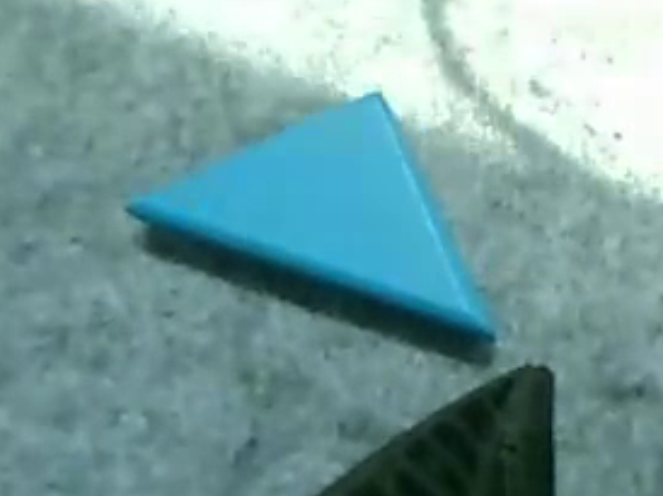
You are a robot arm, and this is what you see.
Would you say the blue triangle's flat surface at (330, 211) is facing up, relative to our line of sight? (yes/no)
Yes.
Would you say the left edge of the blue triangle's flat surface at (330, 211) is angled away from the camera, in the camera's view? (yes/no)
Yes.
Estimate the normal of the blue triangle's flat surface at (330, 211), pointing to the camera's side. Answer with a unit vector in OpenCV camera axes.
(-0.25, -0.24, -0.94)
